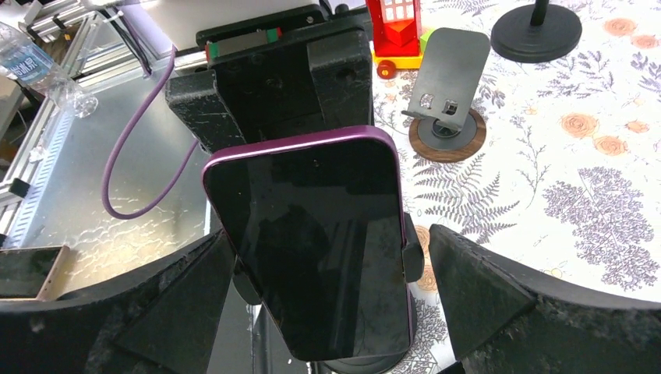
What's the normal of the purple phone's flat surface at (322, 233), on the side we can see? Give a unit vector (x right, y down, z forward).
x=0.01, y=0.55, z=-0.84
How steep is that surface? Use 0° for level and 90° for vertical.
67°
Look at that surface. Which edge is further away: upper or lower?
the lower edge
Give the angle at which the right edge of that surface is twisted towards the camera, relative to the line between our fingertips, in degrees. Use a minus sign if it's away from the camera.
-1
